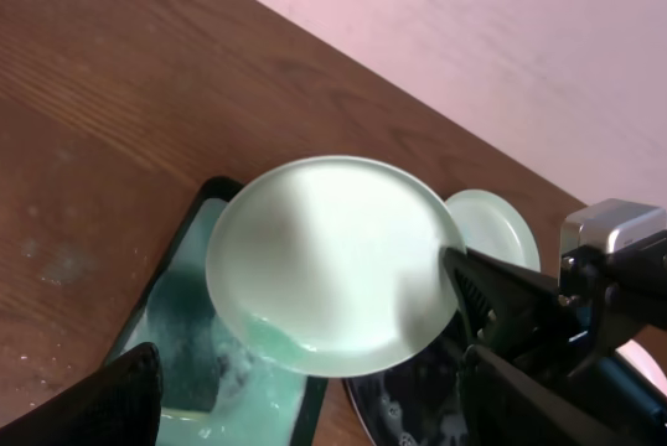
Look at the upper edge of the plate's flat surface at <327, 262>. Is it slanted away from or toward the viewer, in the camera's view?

Toward the viewer

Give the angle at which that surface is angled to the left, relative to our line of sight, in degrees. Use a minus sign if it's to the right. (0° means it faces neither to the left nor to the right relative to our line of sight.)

-4

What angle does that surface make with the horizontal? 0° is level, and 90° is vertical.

48°

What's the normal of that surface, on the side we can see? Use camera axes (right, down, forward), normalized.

[0.08, 0.30, -0.95]

